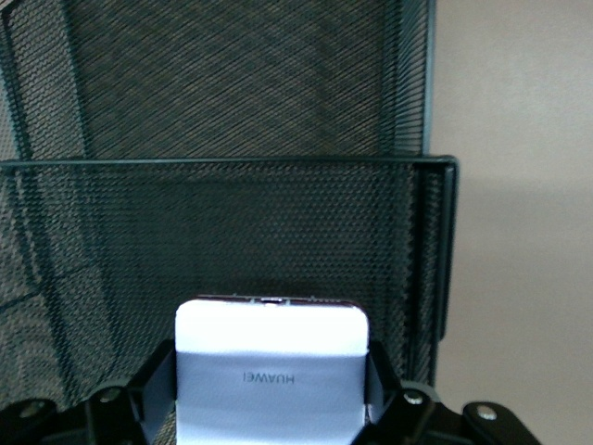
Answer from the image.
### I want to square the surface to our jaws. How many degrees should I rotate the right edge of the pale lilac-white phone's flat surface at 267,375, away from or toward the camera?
turn it away from the camera by 2°

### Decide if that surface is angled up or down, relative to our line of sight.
down

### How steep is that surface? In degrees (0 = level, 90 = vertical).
5°

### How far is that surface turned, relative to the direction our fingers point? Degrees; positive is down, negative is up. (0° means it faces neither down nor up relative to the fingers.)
1

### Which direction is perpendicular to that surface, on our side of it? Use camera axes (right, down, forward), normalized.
[-0.03, 0.13, -0.99]

